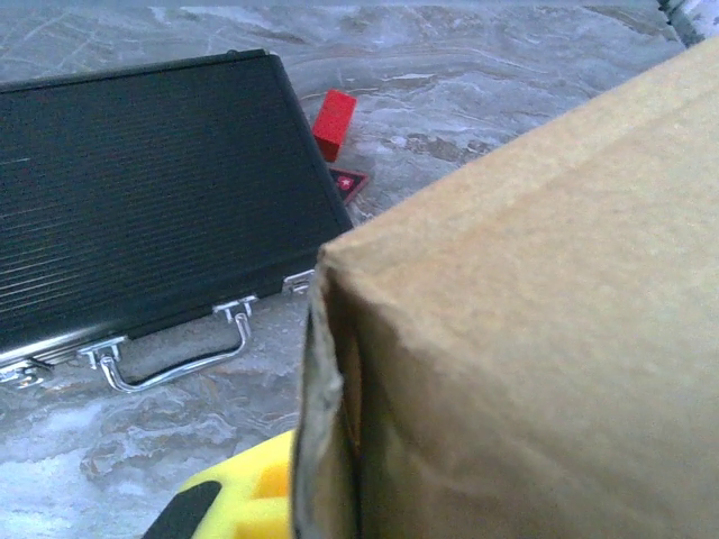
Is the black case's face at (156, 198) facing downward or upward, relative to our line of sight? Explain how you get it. Normal (right, down, forward): (0.22, -0.32, -0.92)
Result: Upward
